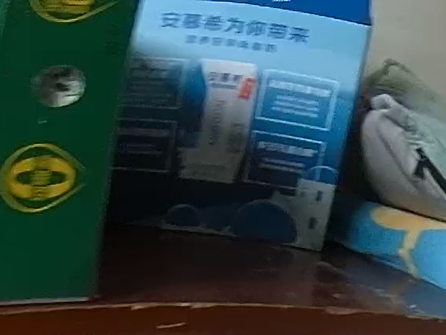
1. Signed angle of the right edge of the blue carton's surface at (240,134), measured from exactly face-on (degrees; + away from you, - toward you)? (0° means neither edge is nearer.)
0
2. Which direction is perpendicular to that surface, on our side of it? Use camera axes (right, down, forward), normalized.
[-0.03, 0.01, -1.00]
